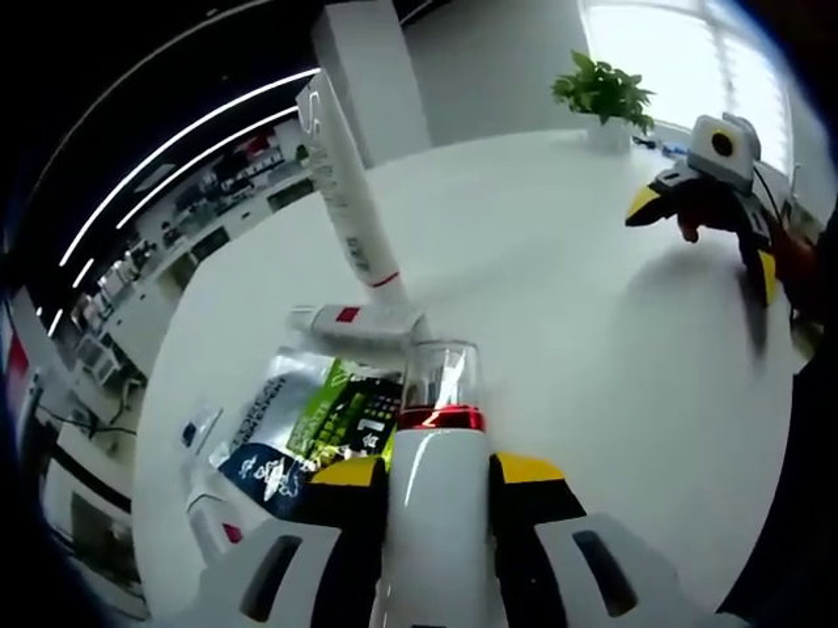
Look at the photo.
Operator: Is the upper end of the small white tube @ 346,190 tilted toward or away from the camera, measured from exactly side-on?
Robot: toward the camera
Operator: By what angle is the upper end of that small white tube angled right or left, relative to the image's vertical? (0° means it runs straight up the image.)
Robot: left by 19 deg
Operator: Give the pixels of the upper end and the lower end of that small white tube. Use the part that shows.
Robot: 308,75 and 390,307
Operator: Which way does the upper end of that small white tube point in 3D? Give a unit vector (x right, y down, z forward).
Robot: x=-0.24, y=-0.74, z=-0.63
